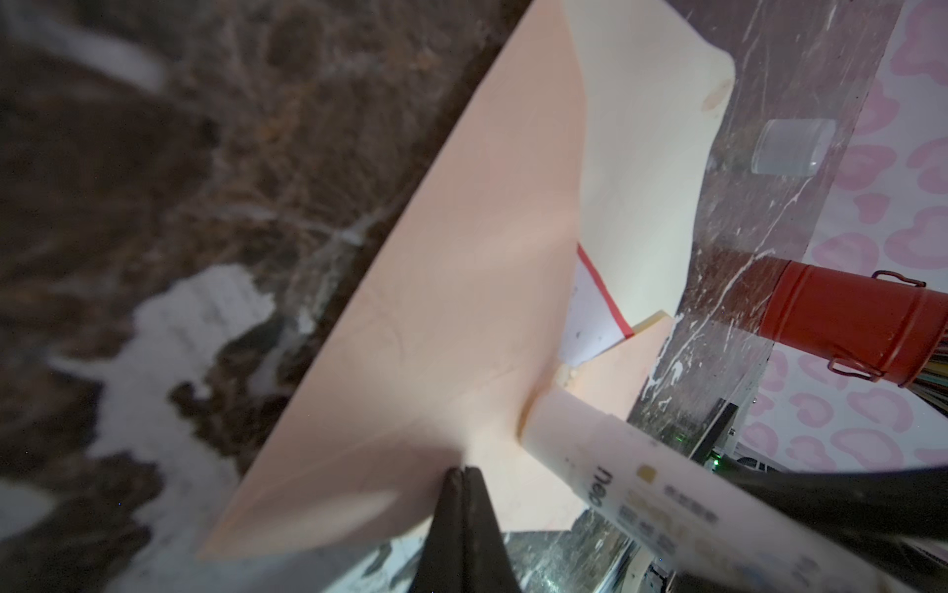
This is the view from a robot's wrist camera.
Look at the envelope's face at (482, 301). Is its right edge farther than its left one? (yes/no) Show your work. Normal (right, down, forward): [0.63, 0.32, -0.70]
Result: Yes
